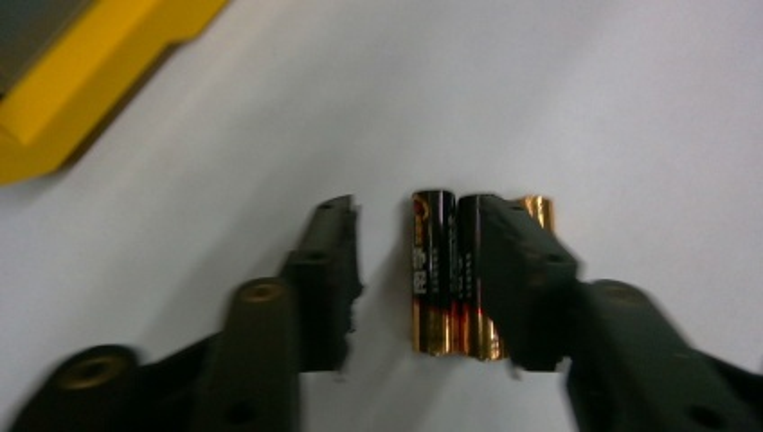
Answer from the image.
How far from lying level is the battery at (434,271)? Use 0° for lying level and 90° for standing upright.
2°
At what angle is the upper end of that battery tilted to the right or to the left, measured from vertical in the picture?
1° to the right
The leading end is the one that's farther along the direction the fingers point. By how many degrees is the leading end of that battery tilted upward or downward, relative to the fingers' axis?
65° upward
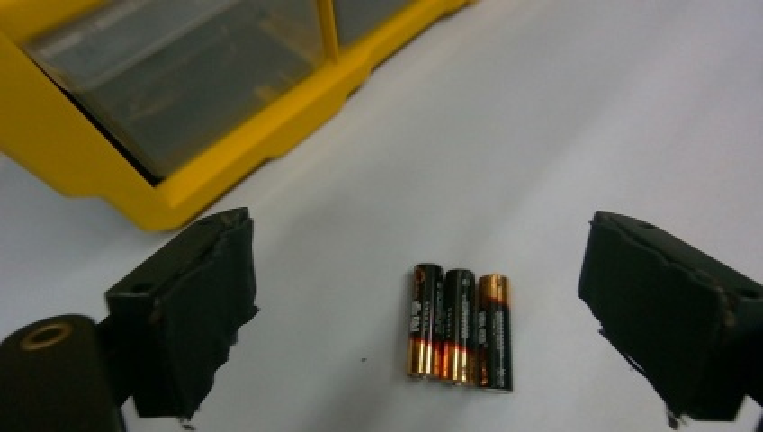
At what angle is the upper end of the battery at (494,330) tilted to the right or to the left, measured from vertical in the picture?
0°
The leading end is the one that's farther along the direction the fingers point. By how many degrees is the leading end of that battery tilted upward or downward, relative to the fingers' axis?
47° upward
